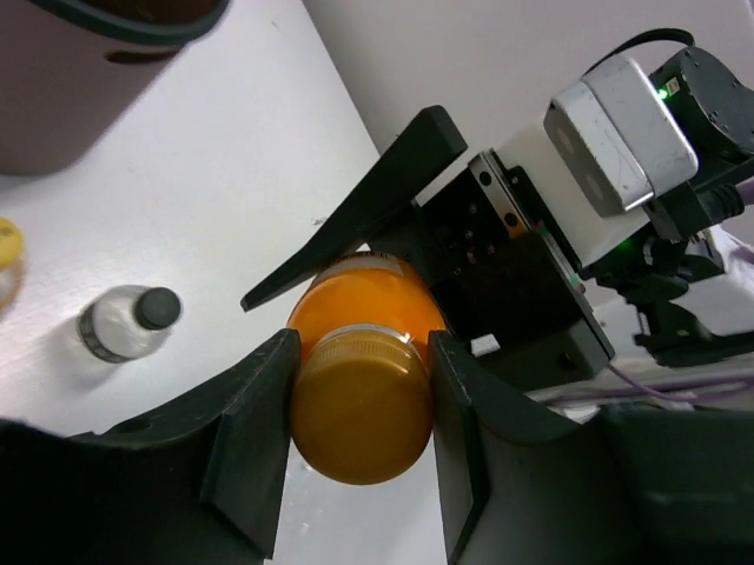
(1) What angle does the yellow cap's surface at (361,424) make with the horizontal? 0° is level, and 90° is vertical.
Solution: 55 degrees
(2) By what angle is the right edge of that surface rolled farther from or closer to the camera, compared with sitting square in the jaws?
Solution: 2 degrees closer to the camera
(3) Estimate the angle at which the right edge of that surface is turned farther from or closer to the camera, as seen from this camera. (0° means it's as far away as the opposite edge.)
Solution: 5 degrees closer to the camera
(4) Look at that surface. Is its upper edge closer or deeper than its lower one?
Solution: Closer
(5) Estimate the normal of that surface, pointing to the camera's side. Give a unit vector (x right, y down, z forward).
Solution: x=-0.04, y=0.11, z=-0.99
